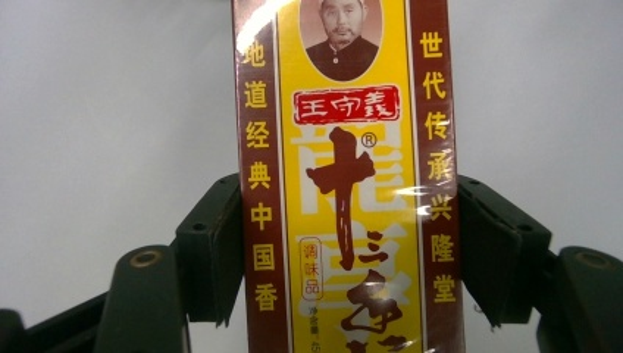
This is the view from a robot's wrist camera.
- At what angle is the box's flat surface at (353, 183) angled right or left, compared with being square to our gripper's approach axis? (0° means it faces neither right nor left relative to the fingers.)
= 1 degree left
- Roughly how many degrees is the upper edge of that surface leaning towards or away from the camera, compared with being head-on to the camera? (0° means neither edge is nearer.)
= 0 degrees
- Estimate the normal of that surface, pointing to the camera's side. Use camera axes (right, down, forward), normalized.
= (-0.02, -0.01, -1.00)
